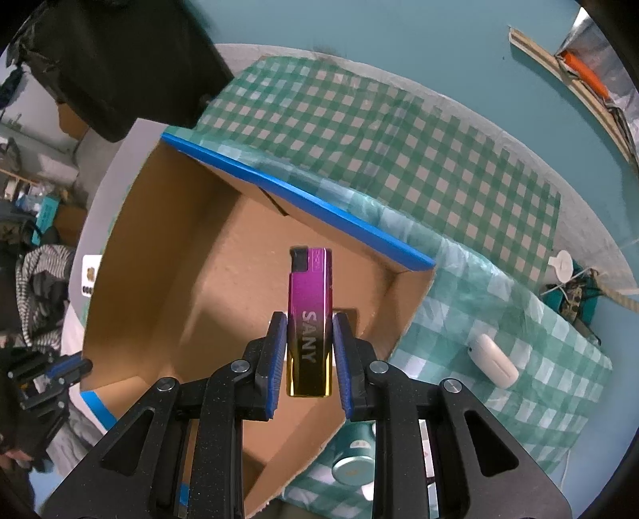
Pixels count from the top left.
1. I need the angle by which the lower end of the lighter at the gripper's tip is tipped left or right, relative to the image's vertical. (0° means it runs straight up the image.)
0°
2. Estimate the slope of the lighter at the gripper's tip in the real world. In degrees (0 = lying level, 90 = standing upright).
4°
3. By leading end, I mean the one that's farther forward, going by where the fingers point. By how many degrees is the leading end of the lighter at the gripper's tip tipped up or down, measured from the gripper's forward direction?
up by 65°
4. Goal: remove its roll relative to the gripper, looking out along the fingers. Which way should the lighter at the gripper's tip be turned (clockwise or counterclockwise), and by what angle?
0°
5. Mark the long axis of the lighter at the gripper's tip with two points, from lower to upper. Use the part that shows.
(x=310, y=397) and (x=309, y=246)
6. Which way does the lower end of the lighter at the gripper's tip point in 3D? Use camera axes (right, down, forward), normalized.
[0.01, 0.98, -0.18]
